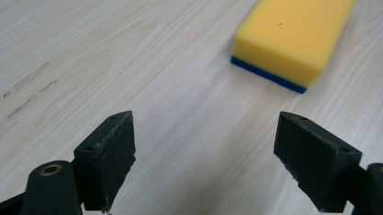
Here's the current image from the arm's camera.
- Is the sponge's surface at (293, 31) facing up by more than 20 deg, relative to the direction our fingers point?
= Yes
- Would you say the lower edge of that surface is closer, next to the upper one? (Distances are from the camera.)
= Yes
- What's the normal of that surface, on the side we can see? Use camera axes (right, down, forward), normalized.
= (-0.05, -0.44, -0.90)
